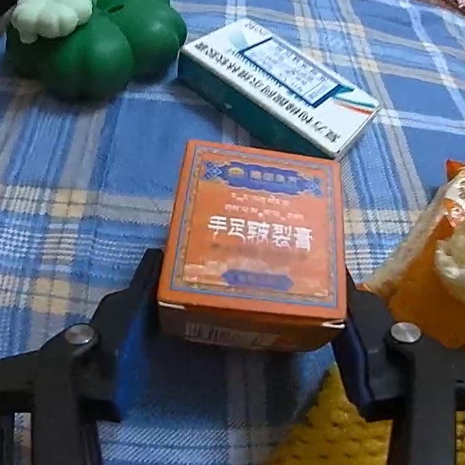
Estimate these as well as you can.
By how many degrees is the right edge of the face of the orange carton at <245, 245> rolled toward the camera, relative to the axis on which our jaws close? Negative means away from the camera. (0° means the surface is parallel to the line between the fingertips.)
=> -6
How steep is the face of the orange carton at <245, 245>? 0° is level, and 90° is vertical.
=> 7°
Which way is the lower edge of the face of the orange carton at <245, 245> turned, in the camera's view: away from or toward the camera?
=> toward the camera
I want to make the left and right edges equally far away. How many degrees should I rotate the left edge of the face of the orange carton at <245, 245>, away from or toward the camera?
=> turn it 7° away from the camera
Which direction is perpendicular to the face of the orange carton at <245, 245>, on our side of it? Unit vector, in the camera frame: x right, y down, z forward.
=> x=0.08, y=-0.37, z=-0.93
